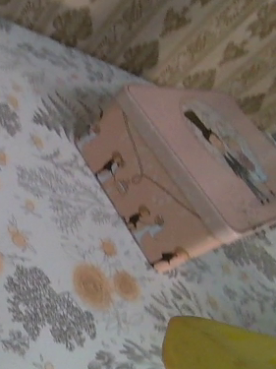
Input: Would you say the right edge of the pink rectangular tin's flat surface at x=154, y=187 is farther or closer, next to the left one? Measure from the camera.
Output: closer
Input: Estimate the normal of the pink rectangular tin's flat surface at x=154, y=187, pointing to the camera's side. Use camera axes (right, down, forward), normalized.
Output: (-0.54, 0.12, -0.83)
